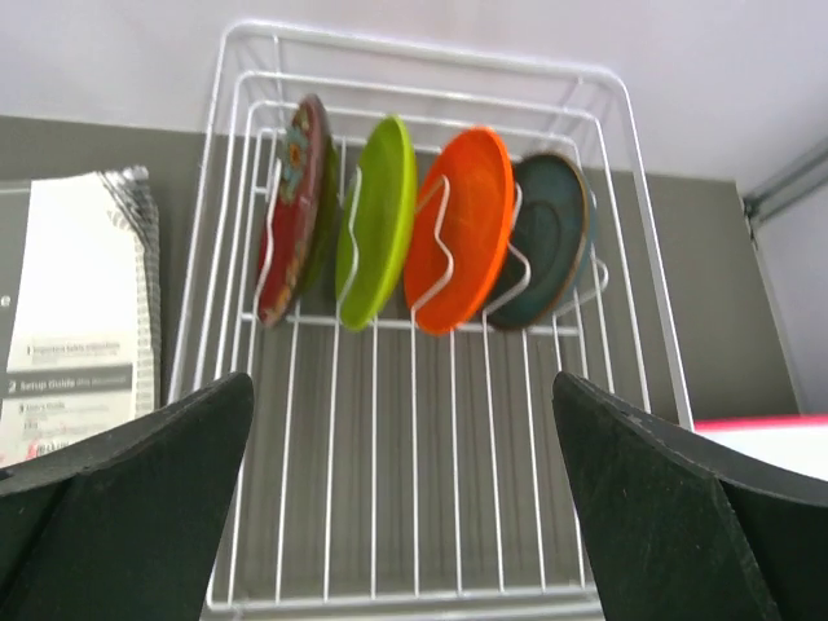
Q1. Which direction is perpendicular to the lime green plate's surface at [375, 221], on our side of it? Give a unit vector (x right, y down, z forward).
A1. x=-0.90, y=-0.12, z=-0.41

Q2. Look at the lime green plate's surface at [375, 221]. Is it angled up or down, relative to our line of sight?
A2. Up.

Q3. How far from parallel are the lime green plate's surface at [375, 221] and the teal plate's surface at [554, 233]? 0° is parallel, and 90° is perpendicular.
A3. 16 degrees.

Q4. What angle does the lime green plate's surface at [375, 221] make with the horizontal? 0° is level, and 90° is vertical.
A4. 76 degrees.

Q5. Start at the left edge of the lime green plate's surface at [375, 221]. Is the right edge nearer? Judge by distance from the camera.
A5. Yes.

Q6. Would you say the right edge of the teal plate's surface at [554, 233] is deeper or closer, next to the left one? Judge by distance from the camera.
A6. Closer.

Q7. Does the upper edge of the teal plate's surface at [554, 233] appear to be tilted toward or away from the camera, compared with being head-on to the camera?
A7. Away from the camera.

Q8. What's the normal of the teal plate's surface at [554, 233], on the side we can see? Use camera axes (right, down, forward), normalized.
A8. x=-0.76, y=-0.25, z=-0.60

